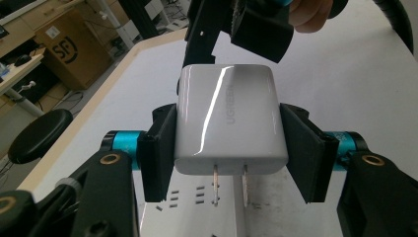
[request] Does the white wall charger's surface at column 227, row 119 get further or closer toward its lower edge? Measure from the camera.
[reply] closer
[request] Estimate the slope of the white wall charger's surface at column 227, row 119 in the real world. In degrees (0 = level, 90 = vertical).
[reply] 25 degrees
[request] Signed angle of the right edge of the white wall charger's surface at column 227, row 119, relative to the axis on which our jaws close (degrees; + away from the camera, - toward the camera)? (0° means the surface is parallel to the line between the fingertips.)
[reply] -1
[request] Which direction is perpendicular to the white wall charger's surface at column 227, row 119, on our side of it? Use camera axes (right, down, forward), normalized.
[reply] (-0.02, -0.49, -0.87)
